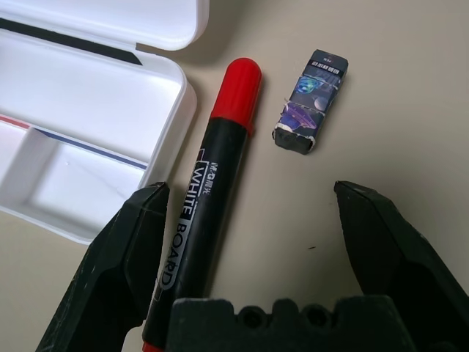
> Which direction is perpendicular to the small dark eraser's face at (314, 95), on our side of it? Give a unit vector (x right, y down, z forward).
(-0.06, -0.24, -0.97)
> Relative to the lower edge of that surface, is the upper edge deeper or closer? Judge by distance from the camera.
deeper
